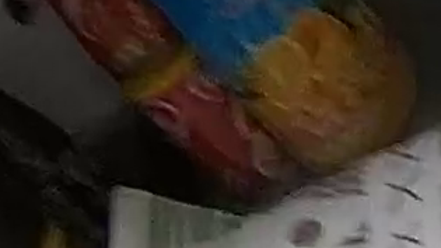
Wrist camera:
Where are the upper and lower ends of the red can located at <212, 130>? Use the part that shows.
<145, 60> and <280, 197>

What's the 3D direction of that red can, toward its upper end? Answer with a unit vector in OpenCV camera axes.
x=-0.67, y=-0.62, z=-0.40

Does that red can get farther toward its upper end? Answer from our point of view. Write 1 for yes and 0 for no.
0

